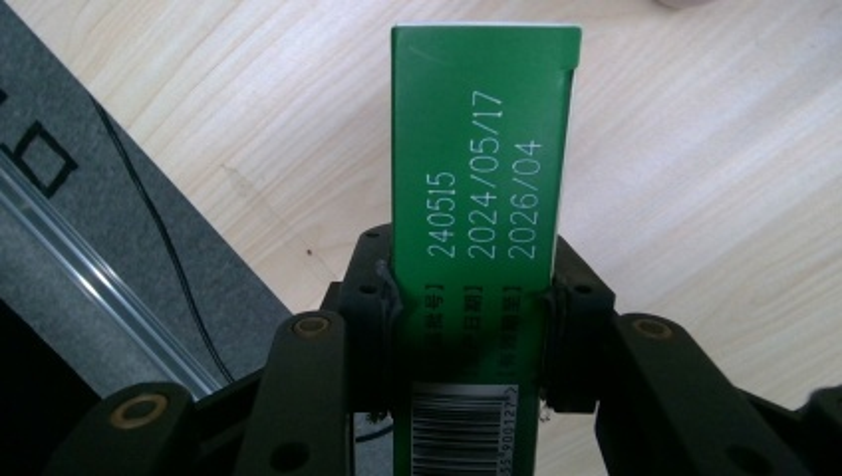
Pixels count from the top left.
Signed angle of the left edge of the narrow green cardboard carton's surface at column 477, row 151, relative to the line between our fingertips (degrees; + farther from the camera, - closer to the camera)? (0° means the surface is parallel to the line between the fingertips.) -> 3
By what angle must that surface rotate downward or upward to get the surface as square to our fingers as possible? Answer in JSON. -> {"turn": "up", "degrees": 1}
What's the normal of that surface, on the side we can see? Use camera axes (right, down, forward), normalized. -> (-0.05, 0.32, -0.95)
